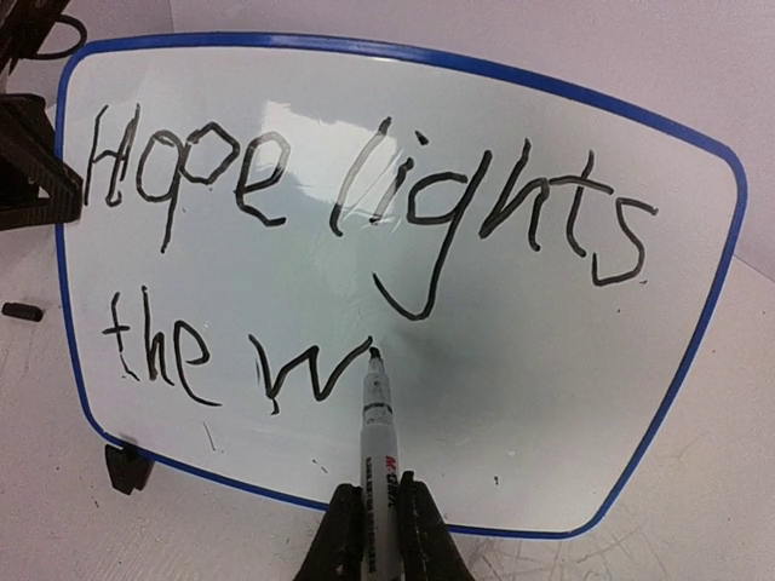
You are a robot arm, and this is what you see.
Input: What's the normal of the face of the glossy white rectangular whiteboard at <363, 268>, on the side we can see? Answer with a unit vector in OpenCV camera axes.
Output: [-0.05, 0.33, -0.94]
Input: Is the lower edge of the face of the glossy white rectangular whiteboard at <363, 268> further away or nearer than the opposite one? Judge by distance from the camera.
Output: further away
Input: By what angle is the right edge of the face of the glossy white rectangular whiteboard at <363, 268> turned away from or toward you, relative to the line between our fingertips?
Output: 4 degrees toward me
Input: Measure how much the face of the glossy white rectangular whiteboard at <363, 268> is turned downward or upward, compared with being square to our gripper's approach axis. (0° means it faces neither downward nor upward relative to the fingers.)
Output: 7 degrees upward
